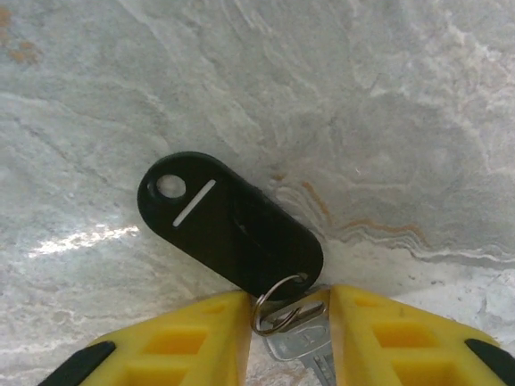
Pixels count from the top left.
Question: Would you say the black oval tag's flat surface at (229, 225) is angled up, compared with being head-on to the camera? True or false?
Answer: false

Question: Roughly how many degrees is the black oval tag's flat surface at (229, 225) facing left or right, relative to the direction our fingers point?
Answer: 8° right

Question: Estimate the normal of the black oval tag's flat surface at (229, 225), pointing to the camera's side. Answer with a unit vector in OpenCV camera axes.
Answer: (0.07, 0.38, -0.92)

